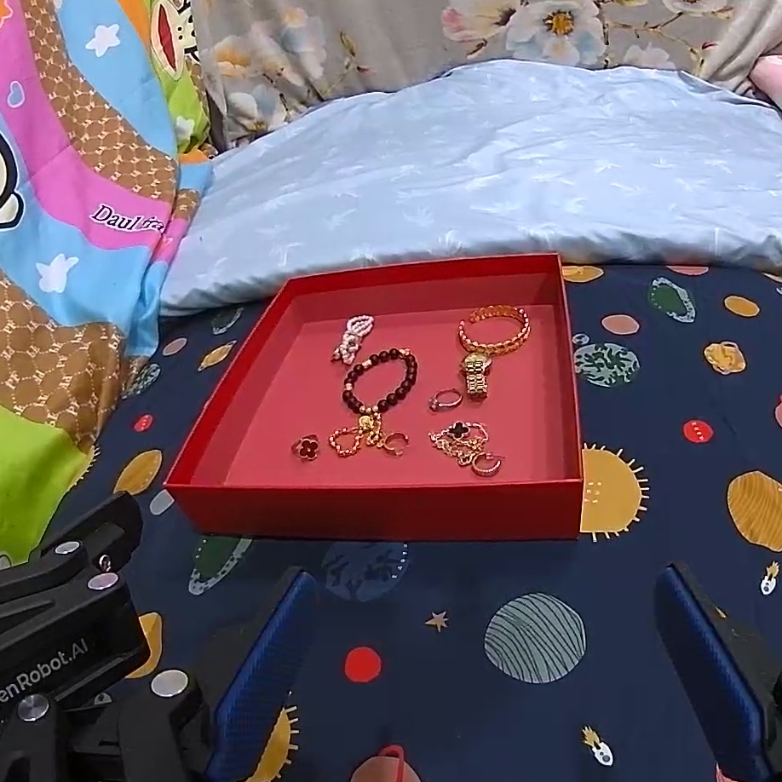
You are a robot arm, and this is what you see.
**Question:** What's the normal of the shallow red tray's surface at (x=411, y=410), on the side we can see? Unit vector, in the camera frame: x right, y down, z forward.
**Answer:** (-0.22, -0.74, -0.63)

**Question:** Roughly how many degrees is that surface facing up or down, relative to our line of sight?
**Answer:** up by 47 deg

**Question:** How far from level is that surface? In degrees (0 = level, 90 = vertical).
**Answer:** 1 deg

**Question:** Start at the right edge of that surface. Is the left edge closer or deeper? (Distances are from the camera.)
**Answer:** deeper

